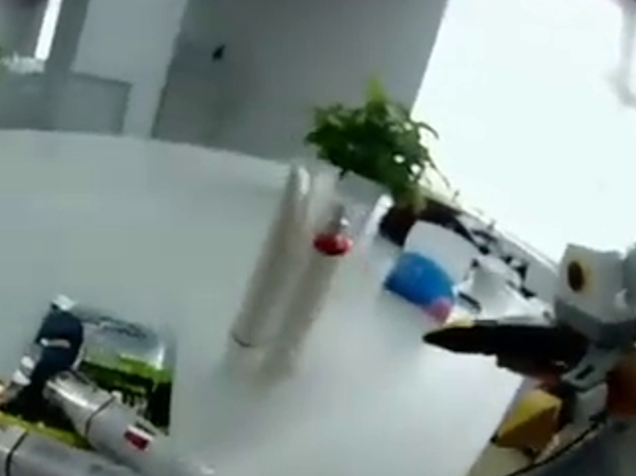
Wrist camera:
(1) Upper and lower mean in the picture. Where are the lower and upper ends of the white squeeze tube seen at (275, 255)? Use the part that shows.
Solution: (243, 345) and (305, 164)
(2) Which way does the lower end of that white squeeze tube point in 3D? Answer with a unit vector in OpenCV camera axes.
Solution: x=-0.34, y=0.89, z=0.30
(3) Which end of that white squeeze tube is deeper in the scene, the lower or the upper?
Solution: lower
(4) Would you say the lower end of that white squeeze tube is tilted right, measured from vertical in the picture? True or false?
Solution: false
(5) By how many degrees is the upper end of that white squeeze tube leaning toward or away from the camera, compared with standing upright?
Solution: 2° toward
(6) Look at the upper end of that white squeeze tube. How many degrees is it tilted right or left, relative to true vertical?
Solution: 3° left
